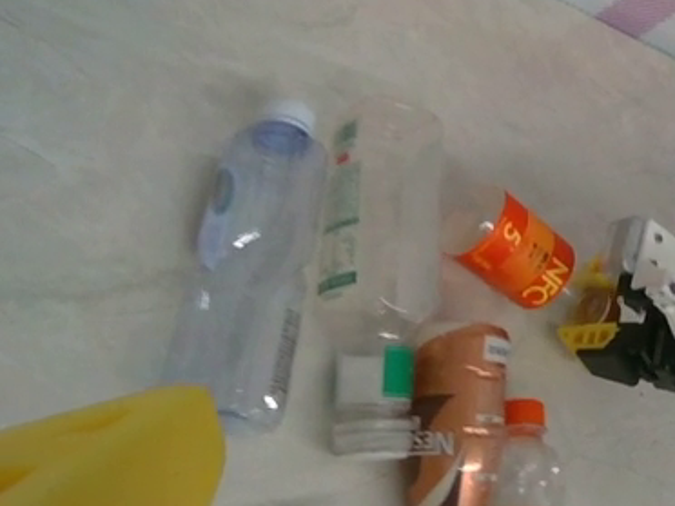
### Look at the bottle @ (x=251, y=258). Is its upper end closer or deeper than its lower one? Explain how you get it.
Ends: upper (x=281, y=99); lower (x=219, y=430)
Axis, lower to upper (right, down, forward): x=0.08, y=-0.88, z=0.47
Result: deeper

